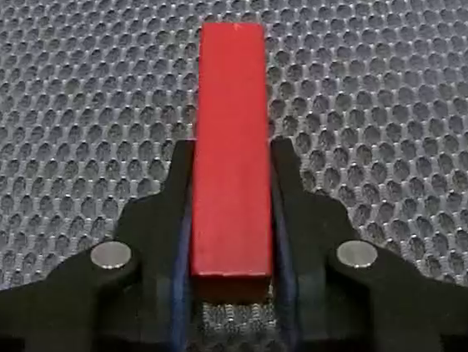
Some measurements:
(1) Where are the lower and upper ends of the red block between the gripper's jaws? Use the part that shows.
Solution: (231, 301) and (232, 22)
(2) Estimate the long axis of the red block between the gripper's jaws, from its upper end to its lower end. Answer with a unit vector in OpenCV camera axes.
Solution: [0.00, 0.88, -0.48]
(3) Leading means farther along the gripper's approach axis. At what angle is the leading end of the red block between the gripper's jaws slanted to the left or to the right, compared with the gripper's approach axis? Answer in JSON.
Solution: {"direction": "right", "degrees": 1}
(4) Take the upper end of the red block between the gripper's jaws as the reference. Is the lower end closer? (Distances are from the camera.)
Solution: Yes
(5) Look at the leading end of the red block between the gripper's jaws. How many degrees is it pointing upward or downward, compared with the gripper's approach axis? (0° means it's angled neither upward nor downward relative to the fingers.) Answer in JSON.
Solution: {"direction": "up", "degrees": 29}
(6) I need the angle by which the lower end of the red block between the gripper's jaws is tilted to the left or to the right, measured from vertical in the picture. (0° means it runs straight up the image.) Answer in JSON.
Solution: {"direction": "none", "degrees": 0}
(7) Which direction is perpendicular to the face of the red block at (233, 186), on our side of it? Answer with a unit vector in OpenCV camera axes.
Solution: [0.01, -0.48, -0.88]
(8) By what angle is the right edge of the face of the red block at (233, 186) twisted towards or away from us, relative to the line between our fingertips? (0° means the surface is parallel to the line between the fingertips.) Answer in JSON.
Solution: {"direction": "none", "degrees": 0}
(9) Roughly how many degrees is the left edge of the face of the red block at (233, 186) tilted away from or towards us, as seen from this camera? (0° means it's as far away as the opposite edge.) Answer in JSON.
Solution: {"direction": "towards", "degrees": 1}
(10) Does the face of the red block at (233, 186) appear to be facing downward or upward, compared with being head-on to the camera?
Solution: Up
